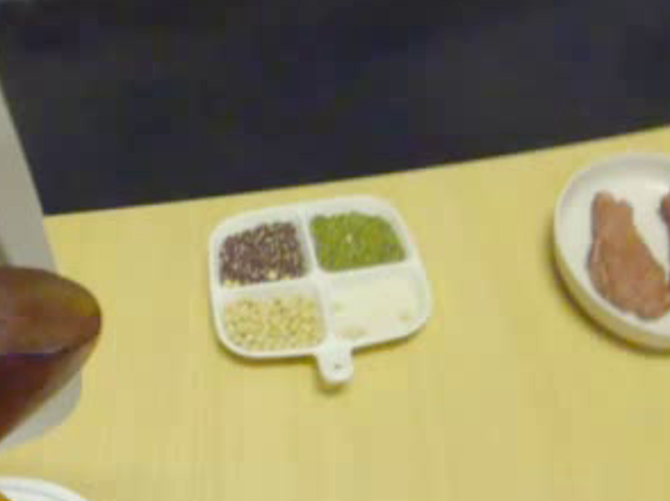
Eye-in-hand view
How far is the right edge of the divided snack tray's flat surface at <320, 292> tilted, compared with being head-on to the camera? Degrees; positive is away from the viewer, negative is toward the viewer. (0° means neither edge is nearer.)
1
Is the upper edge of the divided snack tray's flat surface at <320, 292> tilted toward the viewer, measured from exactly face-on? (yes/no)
no
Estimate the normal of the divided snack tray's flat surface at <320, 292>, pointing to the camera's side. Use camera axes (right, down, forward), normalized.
x=0.01, y=-0.72, z=-0.69
